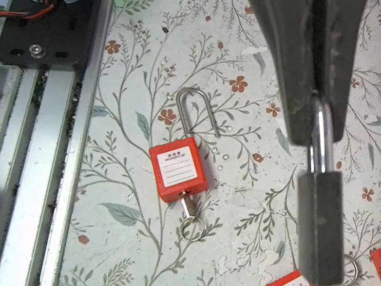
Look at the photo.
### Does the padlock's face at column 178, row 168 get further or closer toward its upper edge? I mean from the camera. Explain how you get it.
Normal (right, down, forward): [-0.16, -0.41, -0.90]
Result: Further.

